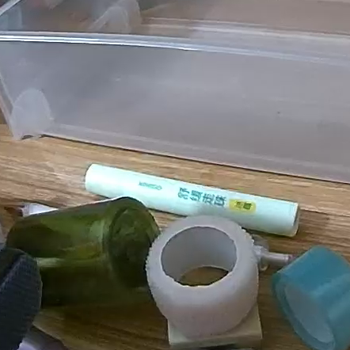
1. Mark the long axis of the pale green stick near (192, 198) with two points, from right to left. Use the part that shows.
(299, 219) and (85, 173)
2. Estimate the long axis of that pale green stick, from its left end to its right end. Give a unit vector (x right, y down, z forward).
[0.89, 0.18, -0.42]
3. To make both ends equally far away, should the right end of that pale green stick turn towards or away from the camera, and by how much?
Turn it away from the camera by 23 degrees.
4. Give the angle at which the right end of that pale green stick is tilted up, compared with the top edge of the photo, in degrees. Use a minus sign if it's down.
-12
